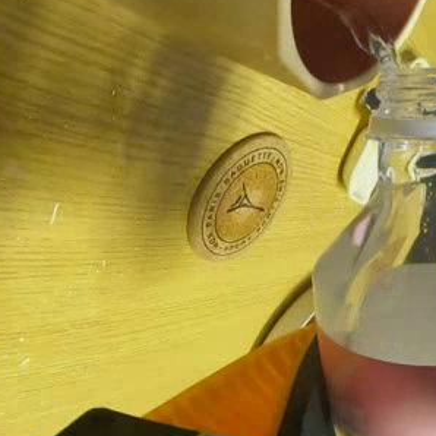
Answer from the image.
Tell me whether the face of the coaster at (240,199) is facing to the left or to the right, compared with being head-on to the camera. Right.
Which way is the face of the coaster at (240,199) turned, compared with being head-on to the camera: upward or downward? Down.
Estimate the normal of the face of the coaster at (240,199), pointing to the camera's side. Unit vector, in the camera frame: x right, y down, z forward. (0.72, 0.38, -0.58)
